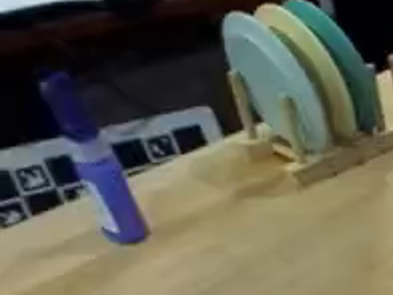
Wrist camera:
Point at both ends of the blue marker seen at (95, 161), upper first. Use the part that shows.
(52, 74) and (135, 242)

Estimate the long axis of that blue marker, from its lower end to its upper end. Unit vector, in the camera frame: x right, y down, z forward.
(-0.29, -0.90, -0.32)

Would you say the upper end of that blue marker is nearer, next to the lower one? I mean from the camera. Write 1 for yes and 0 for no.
1

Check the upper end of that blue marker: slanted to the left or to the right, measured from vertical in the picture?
left

